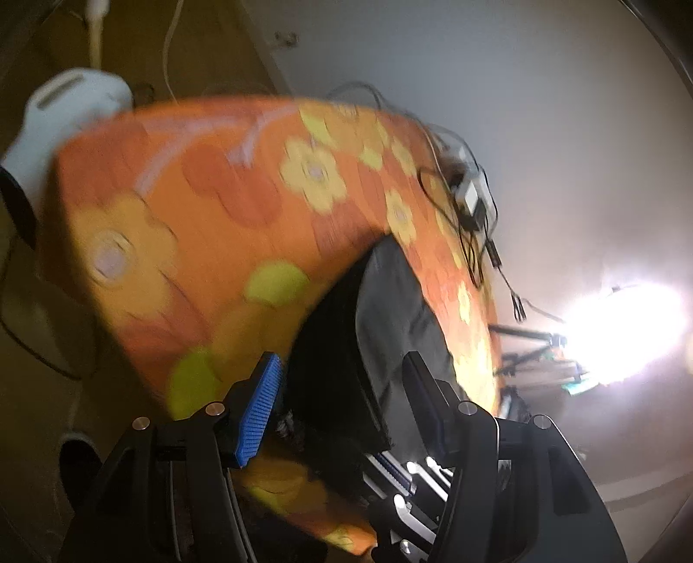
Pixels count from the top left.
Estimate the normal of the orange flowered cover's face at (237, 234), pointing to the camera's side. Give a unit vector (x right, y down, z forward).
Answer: x=0.73, y=-0.20, z=-0.65
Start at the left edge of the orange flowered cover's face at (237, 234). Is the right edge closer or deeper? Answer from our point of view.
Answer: Deeper.
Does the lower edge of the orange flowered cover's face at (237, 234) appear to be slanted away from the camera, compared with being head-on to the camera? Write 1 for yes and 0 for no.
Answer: 0
